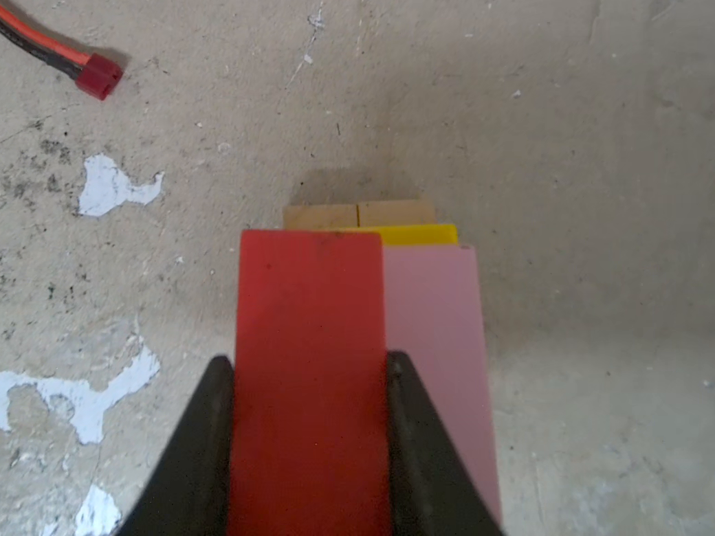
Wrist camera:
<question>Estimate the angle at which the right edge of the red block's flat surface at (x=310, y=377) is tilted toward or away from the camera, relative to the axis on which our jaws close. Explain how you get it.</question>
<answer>Normal (right, down, forward): (0.10, -0.09, -0.99)
Line between the fingertips: (0.99, -0.02, 0.13)
Result: Toward by 1°</answer>
